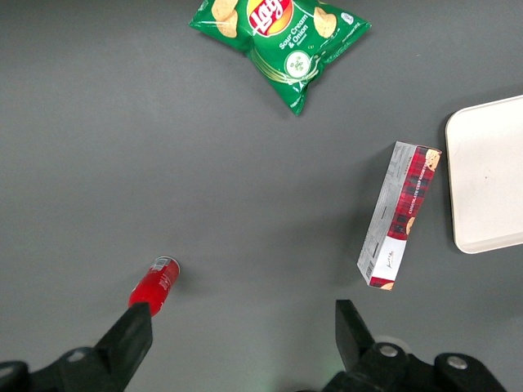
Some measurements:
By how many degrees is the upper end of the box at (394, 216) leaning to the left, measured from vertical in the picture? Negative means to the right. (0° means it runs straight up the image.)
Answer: -19
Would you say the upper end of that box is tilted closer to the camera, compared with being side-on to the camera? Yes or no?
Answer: yes
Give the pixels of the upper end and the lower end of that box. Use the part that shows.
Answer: (418, 145) and (371, 285)
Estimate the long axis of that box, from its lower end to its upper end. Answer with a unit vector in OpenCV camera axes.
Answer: [0.22, -0.95, -0.21]
